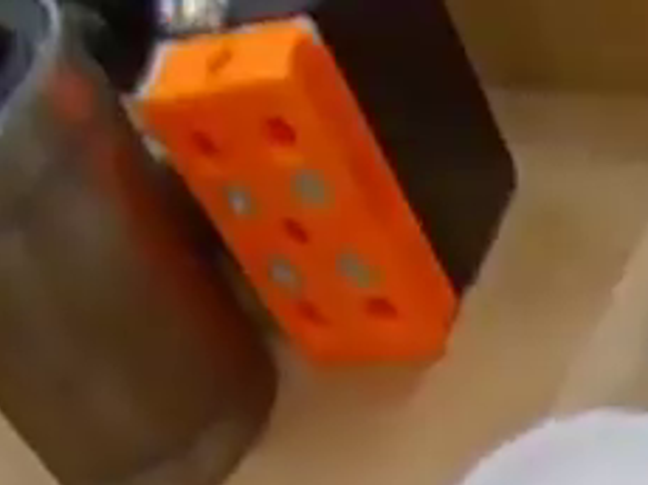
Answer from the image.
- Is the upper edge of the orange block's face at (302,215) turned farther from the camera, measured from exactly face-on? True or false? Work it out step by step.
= Normal (right, down, forward): [-0.25, 0.64, -0.72]
Result: false
